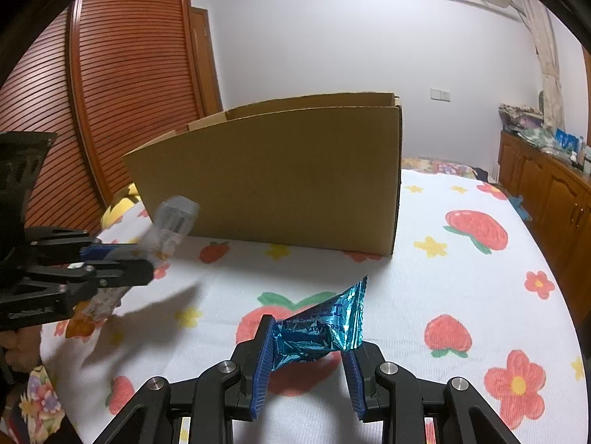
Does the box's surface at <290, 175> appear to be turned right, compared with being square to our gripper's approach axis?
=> No.
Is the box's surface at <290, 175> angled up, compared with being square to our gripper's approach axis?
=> No.
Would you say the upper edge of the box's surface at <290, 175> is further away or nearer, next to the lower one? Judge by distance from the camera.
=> Nearer.
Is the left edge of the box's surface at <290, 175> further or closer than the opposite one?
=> Further.
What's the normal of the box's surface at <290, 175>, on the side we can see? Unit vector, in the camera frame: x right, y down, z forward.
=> [-0.34, 0.57, -0.75]
